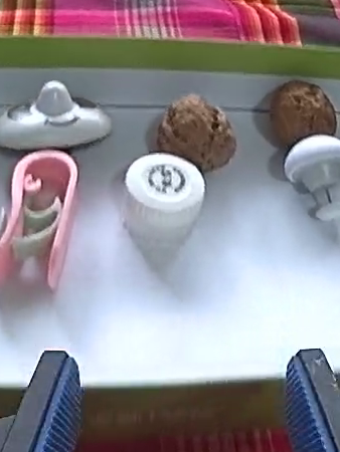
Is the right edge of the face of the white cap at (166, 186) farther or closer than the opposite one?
Farther.

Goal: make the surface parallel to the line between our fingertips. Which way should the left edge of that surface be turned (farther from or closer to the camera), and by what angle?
Turn it farther from the camera by 6°.

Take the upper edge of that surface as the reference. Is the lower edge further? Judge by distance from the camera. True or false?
False.

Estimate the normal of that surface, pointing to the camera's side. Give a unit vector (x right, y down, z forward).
[0.11, -0.65, -0.76]

